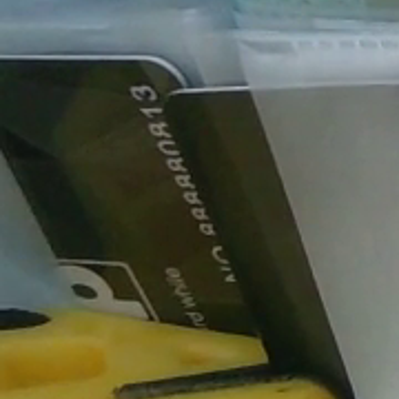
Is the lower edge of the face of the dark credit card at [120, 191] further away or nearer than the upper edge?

further away

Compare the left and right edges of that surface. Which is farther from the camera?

left

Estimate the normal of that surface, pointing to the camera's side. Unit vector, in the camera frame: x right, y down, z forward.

x=-0.58, y=0.57, z=-0.58

